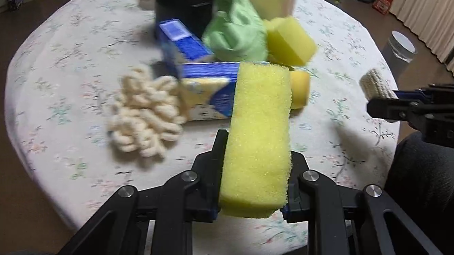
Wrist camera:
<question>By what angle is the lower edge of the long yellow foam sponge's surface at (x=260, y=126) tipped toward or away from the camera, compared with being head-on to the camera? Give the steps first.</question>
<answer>Normal (right, down, forward): x=0.04, y=-0.42, z=-0.91
Result: toward the camera by 26°</answer>
